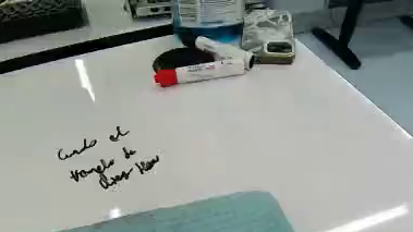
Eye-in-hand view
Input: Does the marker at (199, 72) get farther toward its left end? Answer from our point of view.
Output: No.
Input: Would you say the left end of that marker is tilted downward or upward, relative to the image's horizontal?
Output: Down.
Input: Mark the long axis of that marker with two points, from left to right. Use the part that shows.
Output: (155, 80) and (245, 65)
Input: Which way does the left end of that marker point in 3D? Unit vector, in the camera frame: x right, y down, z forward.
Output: [-0.97, 0.16, -0.15]
